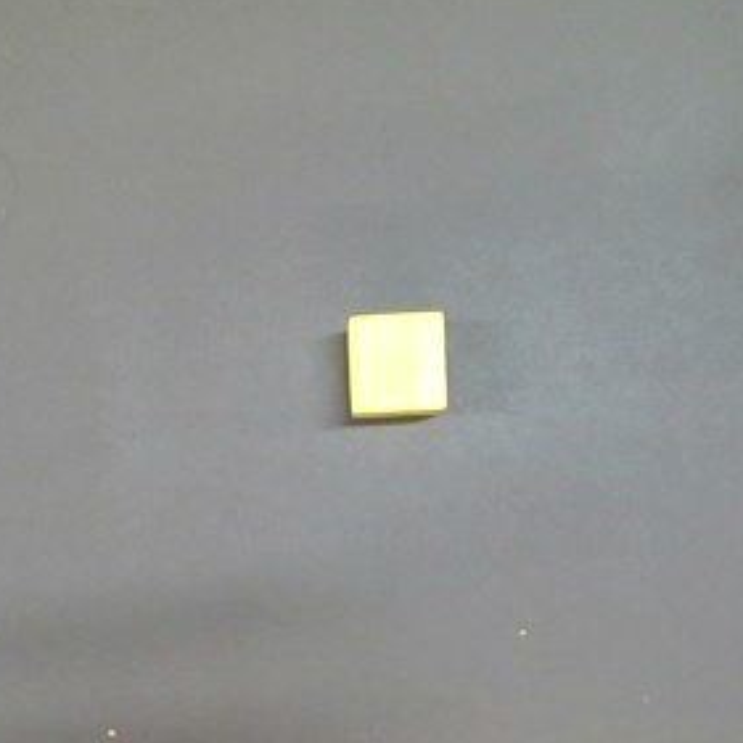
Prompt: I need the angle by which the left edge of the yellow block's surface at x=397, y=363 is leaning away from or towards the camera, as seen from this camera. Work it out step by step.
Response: Normal (right, down, forward): x=0.00, y=-0.07, z=-1.00
Result: 1° towards the camera

